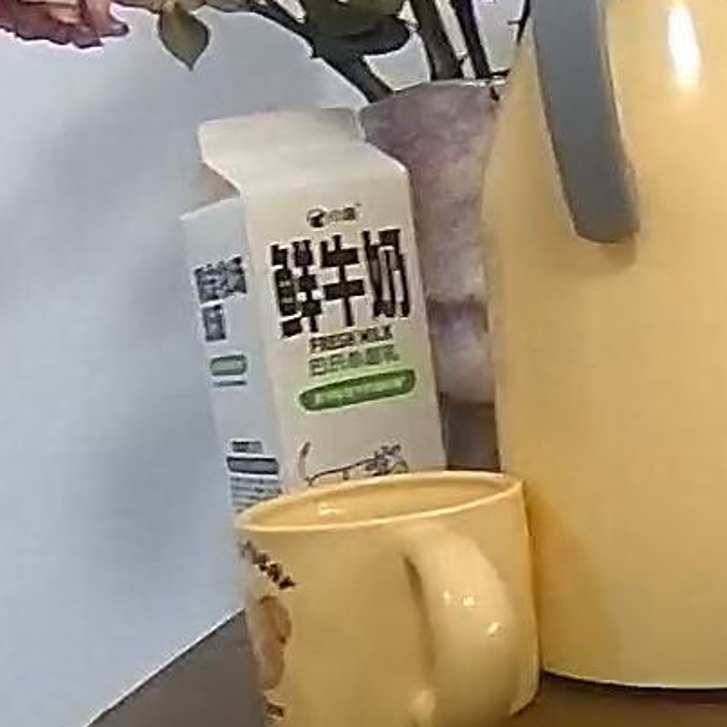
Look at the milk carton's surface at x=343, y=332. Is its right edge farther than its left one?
Yes
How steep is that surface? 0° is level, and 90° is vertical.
88°
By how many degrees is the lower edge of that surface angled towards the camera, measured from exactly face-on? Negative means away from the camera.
4
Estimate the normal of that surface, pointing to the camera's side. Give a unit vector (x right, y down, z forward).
x=0.43, y=-0.04, z=-0.90
